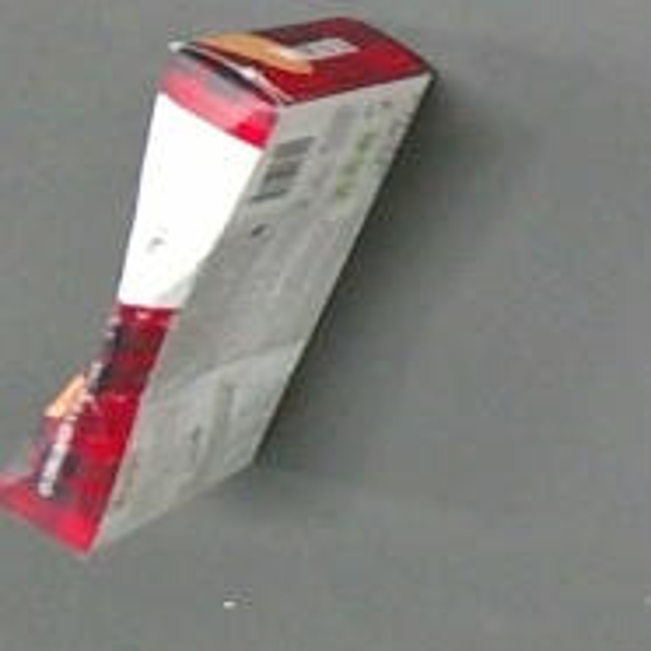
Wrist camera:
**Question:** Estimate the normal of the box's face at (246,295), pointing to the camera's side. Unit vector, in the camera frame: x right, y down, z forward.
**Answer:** [0.75, 0.56, -0.35]

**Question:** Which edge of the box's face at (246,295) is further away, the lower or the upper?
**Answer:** the lower edge

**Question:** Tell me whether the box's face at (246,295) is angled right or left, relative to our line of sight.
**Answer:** right

